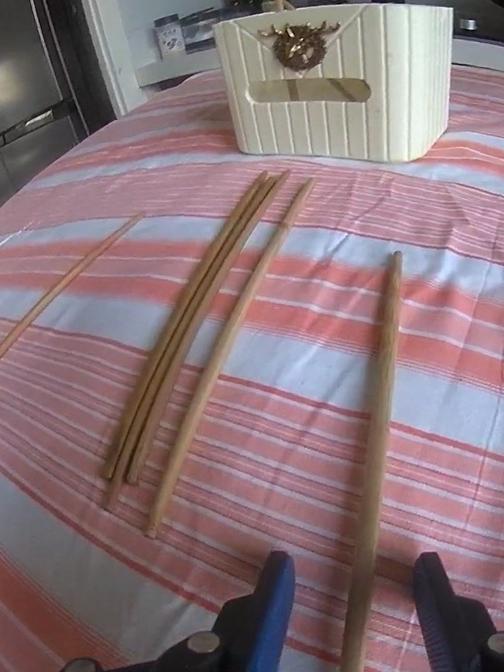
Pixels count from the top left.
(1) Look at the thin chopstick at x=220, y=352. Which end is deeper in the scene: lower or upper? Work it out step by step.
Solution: Ends: upper x=312, y=179; lower x=150, y=537
Axis, lower to upper (right, down, forward): (0.31, -0.74, 0.60)
Result: upper
